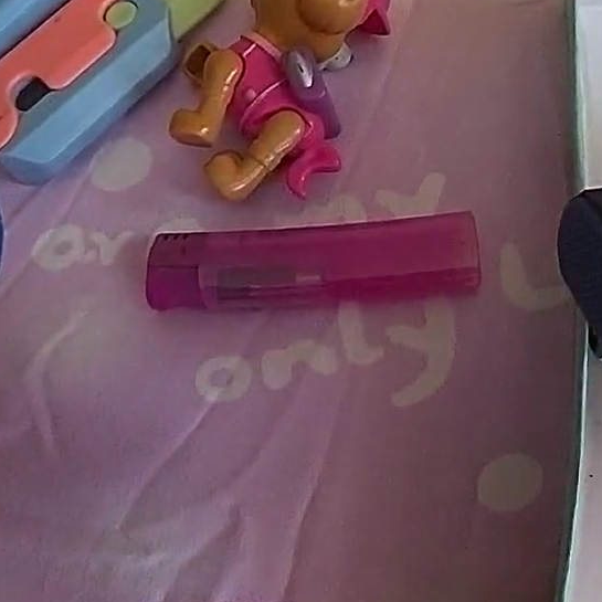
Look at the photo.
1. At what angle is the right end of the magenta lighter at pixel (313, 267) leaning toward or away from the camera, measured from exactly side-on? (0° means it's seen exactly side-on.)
Toward by 7 degrees
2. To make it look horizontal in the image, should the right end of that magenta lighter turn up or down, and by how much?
Turn it down by 4 degrees
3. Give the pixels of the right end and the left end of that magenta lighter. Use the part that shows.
(478, 249) and (146, 274)
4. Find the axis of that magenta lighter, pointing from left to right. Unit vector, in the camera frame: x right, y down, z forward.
[0.99, -0.06, -0.13]
